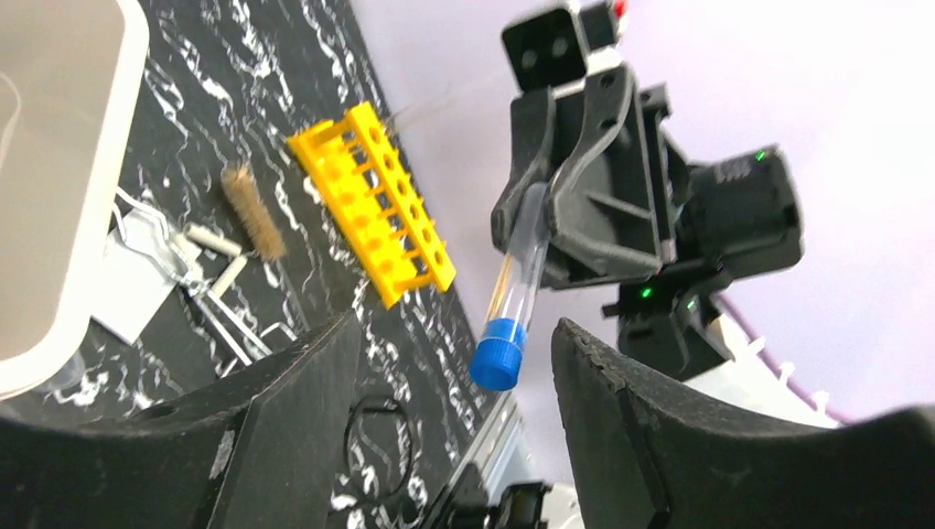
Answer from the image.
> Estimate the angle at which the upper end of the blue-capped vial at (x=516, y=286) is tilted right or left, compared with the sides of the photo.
14° right
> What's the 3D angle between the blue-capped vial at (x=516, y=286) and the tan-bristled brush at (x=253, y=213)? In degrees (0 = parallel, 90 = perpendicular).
75°
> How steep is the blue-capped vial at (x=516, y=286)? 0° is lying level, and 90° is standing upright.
2°
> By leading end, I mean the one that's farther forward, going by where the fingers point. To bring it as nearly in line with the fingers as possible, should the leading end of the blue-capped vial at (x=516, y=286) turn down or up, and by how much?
Turn it 9° up
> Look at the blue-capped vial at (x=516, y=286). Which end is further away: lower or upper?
Upper
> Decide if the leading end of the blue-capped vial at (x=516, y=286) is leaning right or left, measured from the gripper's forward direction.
Right
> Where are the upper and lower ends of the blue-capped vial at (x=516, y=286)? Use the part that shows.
(x=541, y=182) and (x=491, y=390)
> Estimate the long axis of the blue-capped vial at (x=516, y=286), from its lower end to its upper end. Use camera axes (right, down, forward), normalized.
[0.24, -0.63, 0.74]
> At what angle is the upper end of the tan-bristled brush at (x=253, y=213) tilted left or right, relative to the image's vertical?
25° left
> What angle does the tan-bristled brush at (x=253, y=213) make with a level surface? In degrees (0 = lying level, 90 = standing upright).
5°
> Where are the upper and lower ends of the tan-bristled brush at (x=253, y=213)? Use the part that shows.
(x=230, y=164) and (x=276, y=260)
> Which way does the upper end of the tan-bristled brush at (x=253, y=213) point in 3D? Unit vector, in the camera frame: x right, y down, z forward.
[-0.31, -0.90, -0.31]
